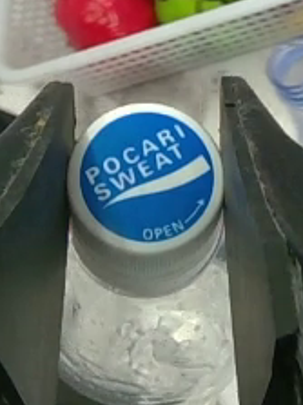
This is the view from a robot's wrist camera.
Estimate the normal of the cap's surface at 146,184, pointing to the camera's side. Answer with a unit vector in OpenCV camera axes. (0.01, -0.25, -0.97)
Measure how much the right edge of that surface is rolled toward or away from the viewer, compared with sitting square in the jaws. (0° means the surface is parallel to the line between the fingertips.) away by 3 degrees
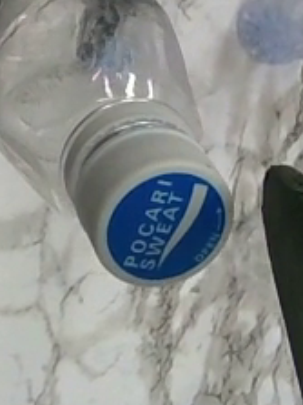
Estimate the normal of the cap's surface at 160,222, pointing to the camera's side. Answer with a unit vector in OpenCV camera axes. (0.27, 0.50, -0.82)
